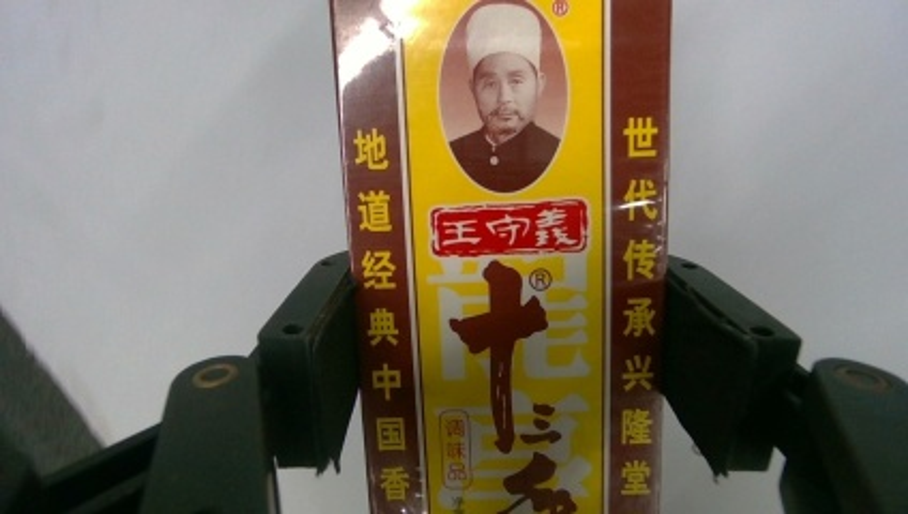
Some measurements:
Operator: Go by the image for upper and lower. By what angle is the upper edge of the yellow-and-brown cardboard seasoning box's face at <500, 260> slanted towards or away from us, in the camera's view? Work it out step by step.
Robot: Normal (right, down, forward): (-0.02, 0.12, -0.99)
Result: 7 deg towards us
